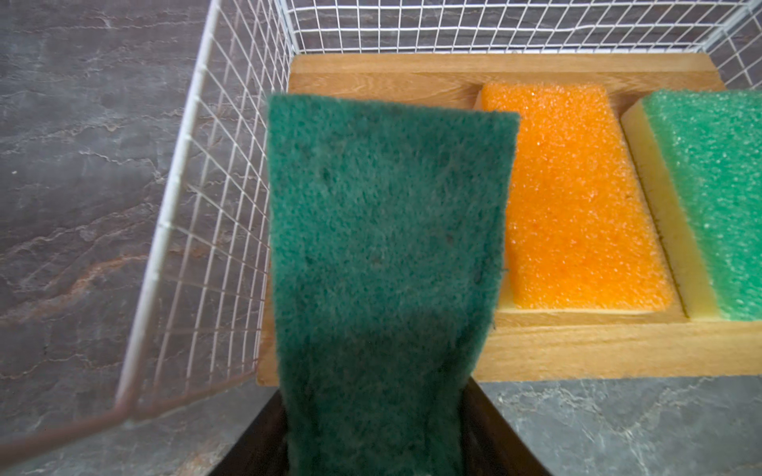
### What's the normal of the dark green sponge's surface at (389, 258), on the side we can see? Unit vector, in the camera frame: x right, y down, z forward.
(0.12, 0.10, -0.99)

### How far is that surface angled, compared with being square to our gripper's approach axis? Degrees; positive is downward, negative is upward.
-21

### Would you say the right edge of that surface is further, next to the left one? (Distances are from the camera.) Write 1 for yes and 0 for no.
1

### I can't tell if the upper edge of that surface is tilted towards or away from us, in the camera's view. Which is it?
towards

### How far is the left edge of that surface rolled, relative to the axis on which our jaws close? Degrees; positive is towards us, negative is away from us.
6

